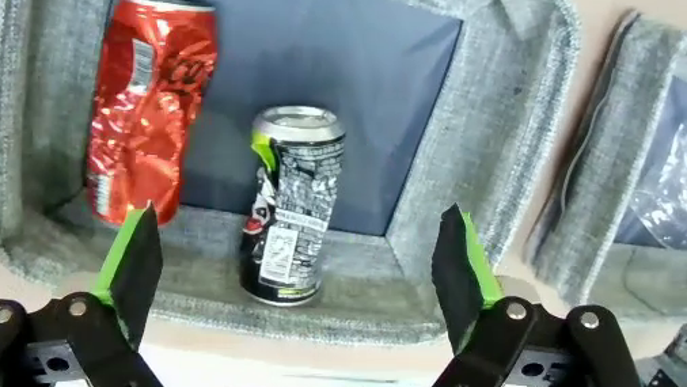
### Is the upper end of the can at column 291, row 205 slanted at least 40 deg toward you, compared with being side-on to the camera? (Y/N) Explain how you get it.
Ends: upper column 311, row 106; lower column 271, row 303
Axis, lower to upper (right, down, forward): x=0.21, y=-0.91, z=-0.36
Result: N

